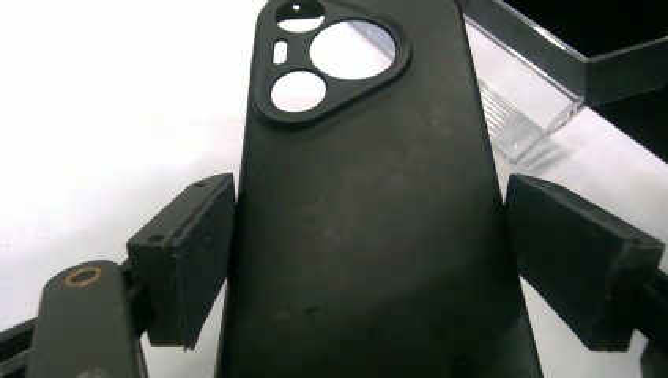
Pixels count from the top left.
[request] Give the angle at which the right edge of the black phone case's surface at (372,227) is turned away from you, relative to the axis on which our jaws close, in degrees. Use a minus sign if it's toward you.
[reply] -3
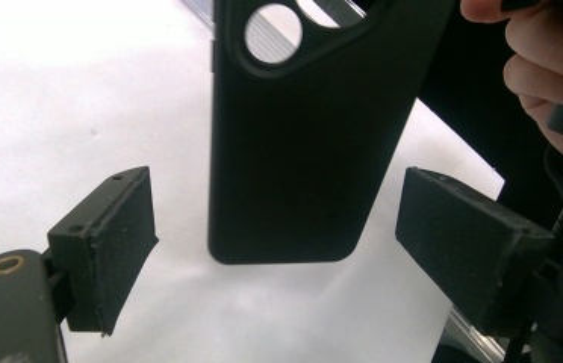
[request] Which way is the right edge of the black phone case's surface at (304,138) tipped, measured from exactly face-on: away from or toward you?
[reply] Away
